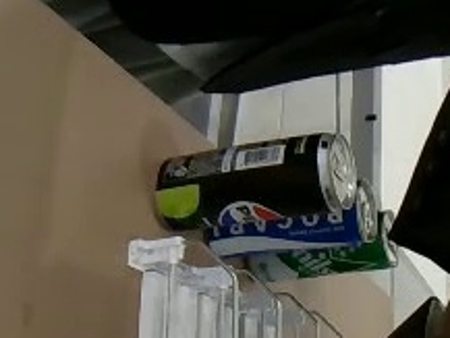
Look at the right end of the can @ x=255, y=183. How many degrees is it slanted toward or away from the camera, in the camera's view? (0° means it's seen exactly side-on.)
23° toward the camera
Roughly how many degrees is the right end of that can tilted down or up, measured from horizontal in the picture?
11° up
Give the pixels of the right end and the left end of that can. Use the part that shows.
x=355, y=165 and x=155, y=205
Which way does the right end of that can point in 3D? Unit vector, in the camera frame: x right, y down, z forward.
[0.89, -0.18, -0.42]
